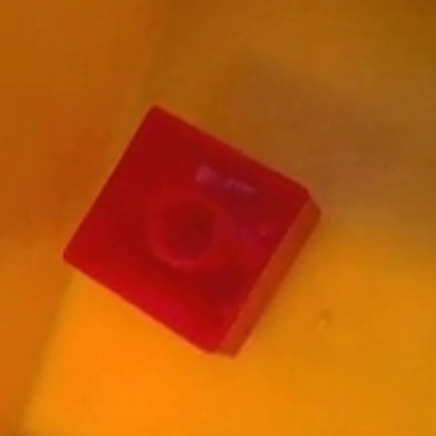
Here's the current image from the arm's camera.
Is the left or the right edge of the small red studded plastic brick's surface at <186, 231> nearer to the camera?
The right edge.
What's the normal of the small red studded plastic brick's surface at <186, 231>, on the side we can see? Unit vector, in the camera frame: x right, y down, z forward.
(-0.18, -0.07, -0.98)
